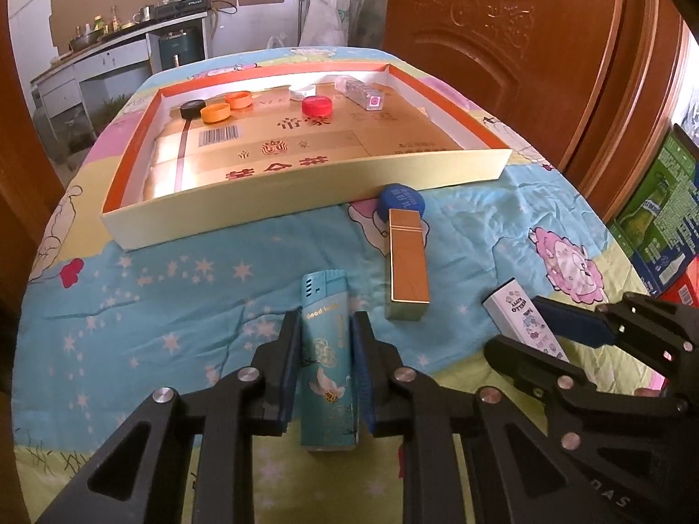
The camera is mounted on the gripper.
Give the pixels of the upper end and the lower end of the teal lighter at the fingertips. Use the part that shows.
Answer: (324, 270) and (329, 451)
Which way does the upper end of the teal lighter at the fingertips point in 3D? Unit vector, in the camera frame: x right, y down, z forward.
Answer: [-0.07, -0.83, 0.55]
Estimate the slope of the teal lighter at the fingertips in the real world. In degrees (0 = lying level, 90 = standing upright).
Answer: 2°
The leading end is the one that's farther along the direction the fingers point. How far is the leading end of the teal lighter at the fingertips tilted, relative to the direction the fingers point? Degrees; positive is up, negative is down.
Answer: 38
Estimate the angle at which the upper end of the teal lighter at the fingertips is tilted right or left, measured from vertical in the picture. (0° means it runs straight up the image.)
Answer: left by 2°
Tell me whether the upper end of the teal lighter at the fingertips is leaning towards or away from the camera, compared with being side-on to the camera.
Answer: away from the camera
